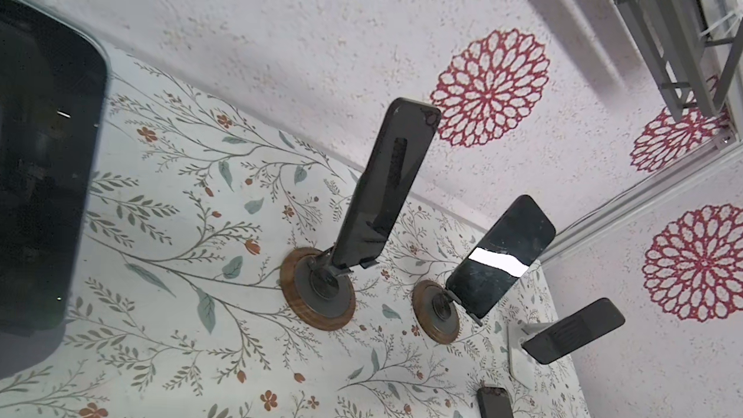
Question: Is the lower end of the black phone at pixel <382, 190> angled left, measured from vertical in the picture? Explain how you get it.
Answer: Ends: lower <347, 271>; upper <422, 98>
Result: yep

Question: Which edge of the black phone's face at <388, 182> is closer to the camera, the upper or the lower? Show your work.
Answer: Normal (right, down, forward): [0.68, 0.54, -0.51]
Result: upper

